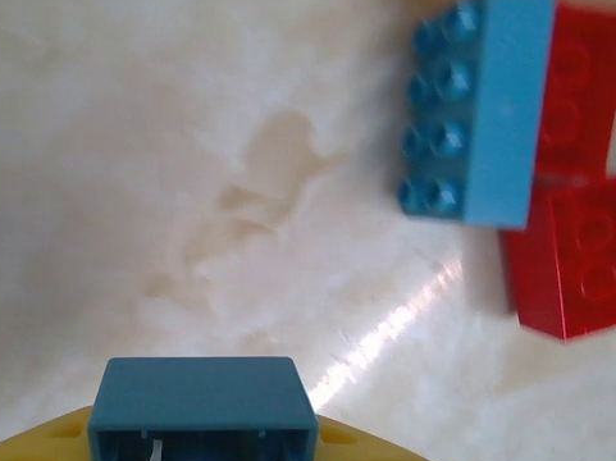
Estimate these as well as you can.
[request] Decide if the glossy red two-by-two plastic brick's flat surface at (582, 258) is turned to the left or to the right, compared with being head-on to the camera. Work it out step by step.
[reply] Normal (right, down, forward): [0.32, 0.05, -0.95]
Result: to the right
